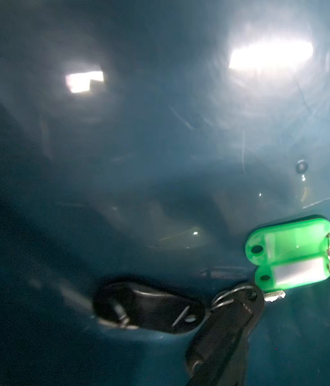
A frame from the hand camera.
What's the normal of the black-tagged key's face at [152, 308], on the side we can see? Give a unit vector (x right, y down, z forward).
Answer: x=-0.34, y=0.11, z=-0.93
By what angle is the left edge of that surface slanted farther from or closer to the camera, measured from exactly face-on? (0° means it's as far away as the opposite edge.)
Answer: 22 deg farther from the camera.
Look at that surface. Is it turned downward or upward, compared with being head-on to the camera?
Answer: Downward.
